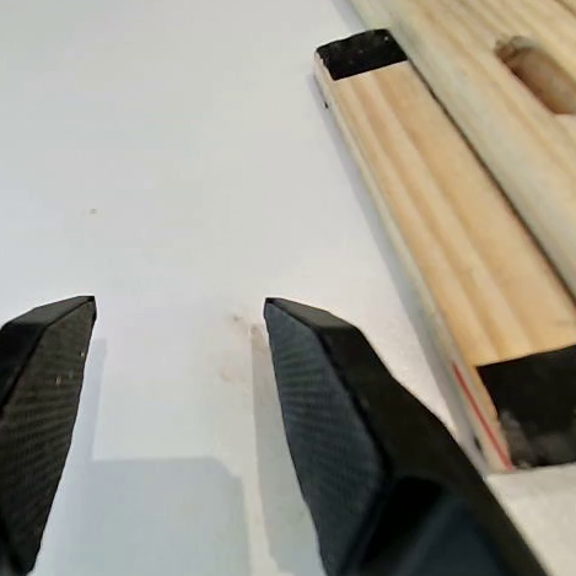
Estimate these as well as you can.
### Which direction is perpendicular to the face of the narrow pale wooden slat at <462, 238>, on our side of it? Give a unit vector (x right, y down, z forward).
[-0.06, -0.47, -0.88]

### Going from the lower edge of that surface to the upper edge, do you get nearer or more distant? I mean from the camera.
more distant

